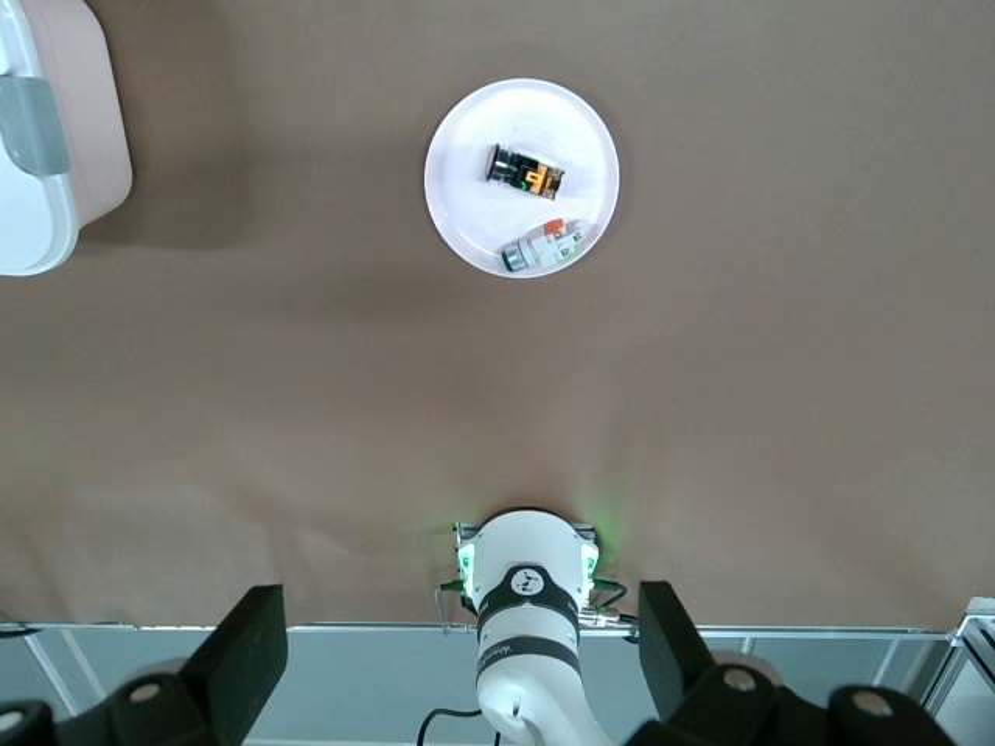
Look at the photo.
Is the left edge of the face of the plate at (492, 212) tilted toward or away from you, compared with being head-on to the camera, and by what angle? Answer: 3 degrees away from me.
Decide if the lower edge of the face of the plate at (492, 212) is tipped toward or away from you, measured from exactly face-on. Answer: Away from me.
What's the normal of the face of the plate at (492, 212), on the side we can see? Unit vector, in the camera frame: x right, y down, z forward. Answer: [-0.04, 0.47, -0.88]
